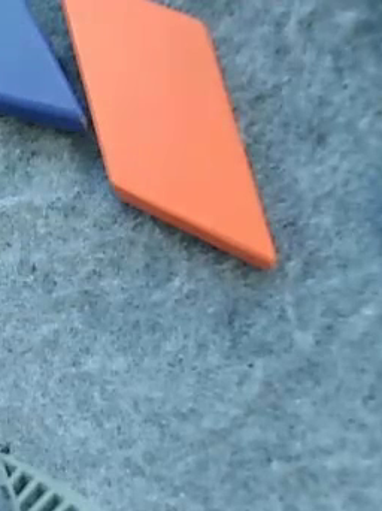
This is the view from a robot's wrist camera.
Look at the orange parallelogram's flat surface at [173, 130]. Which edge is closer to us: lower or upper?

The lower edge.

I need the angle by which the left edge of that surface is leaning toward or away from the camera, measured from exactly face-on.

3° away from the camera.

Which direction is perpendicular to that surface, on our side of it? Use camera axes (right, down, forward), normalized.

x=-0.01, y=-0.22, z=-0.98

